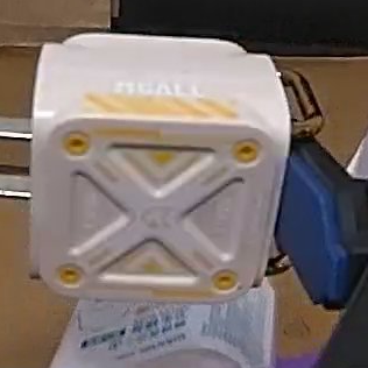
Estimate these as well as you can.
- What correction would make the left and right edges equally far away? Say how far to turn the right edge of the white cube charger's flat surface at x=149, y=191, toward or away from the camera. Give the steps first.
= Normal (right, down, forward): [0.07, 0.52, -0.85]
Result: turn it 2° toward the camera
